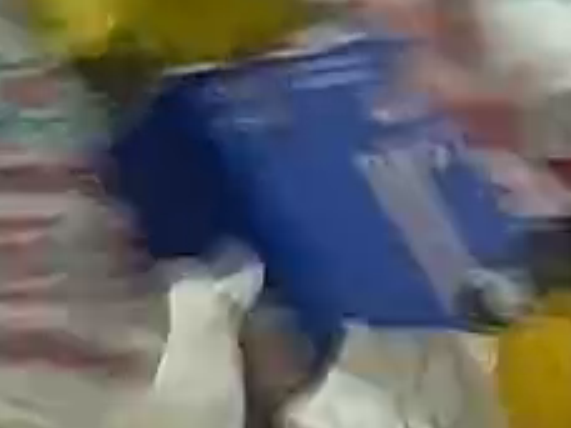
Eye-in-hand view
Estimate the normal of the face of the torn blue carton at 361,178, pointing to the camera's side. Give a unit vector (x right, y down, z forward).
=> (0.52, -0.55, -0.66)
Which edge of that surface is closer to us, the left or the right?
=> left
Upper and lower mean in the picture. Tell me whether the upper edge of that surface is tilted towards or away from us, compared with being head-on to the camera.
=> away
